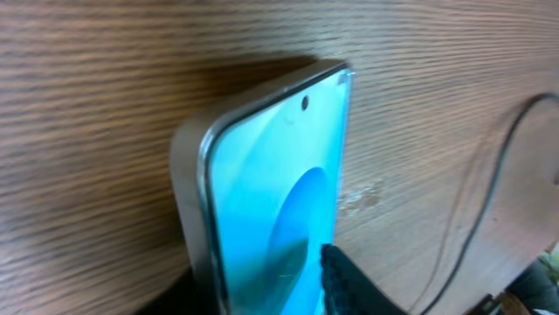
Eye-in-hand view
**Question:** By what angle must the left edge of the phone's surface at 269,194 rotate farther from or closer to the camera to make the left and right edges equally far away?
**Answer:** turn it 54 deg farther from the camera

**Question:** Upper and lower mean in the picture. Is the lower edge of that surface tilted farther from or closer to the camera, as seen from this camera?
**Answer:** farther from the camera

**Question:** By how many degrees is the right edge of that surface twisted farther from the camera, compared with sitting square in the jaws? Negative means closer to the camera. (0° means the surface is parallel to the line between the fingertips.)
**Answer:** 53

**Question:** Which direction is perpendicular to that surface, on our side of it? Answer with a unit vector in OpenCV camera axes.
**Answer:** x=0.79, y=0.24, z=-0.56

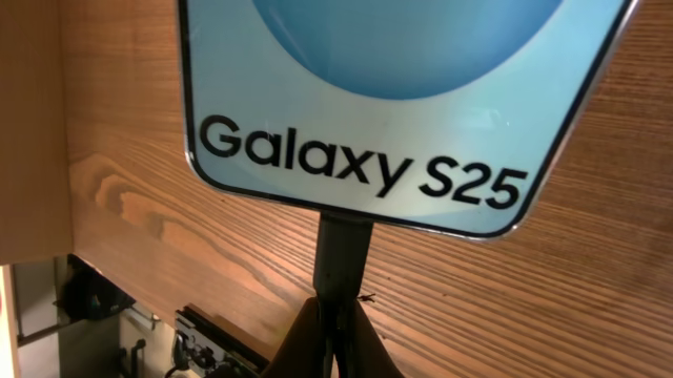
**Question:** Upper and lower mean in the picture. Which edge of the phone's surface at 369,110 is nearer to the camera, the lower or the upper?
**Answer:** the upper edge

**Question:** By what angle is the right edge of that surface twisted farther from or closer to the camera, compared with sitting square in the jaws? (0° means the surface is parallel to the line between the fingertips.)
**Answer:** 6 deg closer to the camera

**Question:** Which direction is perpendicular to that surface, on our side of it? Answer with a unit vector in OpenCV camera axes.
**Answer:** x=-0.10, y=0.42, z=-0.90

